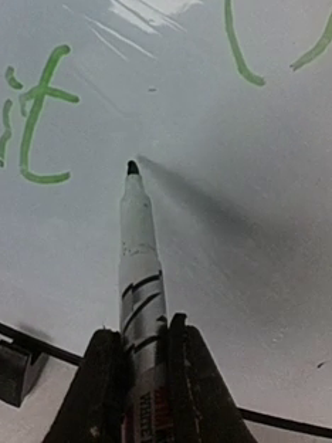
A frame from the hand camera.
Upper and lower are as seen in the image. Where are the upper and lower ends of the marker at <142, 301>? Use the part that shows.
<133, 160> and <153, 442>
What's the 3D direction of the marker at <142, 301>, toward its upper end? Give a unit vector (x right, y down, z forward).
[-0.09, -0.64, 0.76]
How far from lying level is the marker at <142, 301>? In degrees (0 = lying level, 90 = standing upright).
29 degrees
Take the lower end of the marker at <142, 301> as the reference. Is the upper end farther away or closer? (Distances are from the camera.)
Farther away
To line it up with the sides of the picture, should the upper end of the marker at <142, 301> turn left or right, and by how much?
Turn it right by 4 degrees
